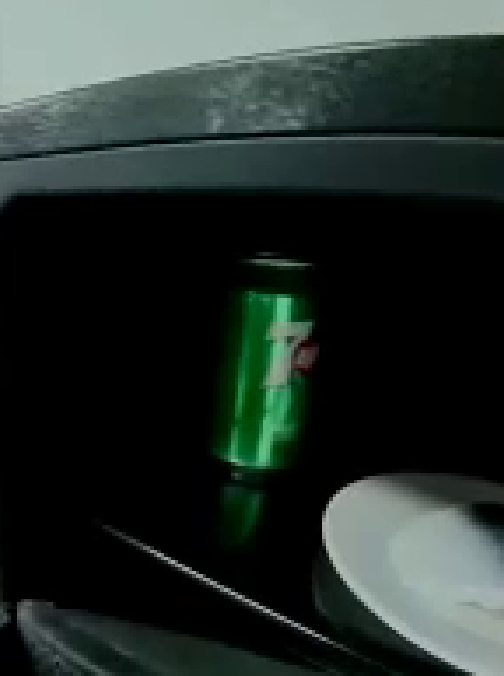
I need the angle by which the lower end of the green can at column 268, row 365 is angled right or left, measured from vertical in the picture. left by 7 degrees
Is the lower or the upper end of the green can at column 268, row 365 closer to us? upper
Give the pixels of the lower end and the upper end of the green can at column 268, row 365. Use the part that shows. column 253, row 472 and column 278, row 257
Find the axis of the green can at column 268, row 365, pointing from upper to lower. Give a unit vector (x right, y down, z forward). [-0.09, 0.97, 0.21]
